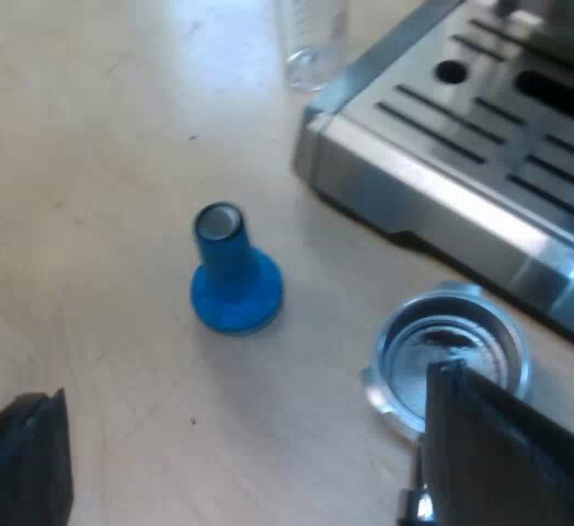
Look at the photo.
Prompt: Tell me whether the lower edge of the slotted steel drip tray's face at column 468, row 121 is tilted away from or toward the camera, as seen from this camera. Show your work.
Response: Normal (right, down, forward): x=-0.08, y=-0.53, z=-0.84
Result: toward the camera

